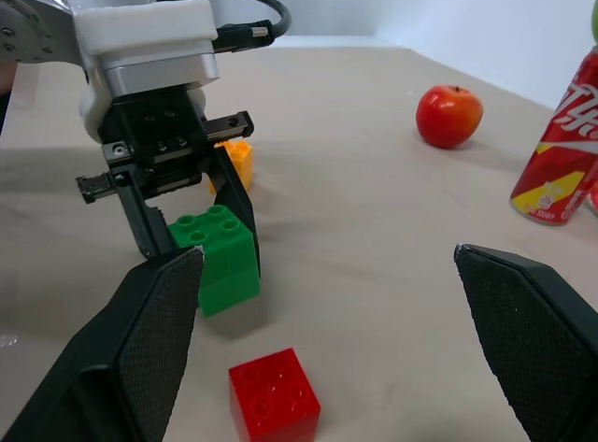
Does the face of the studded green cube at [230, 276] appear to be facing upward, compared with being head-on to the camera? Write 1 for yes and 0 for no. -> 0
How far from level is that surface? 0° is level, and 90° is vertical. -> 89 degrees
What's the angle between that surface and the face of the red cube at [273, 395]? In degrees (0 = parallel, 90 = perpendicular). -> 86 degrees
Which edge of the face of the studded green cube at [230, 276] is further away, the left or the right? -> The right edge
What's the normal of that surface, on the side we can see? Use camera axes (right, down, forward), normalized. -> x=0.56, y=0.54, z=-0.63
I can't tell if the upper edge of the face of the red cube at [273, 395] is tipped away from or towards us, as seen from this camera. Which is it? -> Away from us
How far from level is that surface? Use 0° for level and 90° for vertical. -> 4 degrees
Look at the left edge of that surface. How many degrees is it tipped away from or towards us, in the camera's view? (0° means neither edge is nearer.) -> 3 degrees towards us
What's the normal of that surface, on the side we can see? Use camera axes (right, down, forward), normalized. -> x=0.10, y=-0.75, z=-0.66
